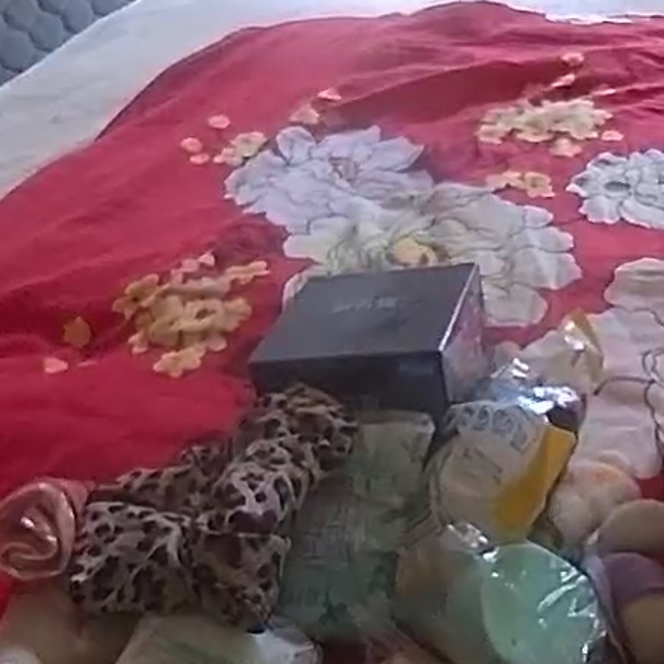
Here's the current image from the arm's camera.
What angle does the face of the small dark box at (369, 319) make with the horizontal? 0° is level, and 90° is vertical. 8°
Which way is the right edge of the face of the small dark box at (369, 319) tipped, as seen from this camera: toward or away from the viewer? Toward
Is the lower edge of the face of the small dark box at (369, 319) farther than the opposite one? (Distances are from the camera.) No
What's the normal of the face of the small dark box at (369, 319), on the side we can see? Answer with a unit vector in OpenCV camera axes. [-0.24, -0.87, -0.44]
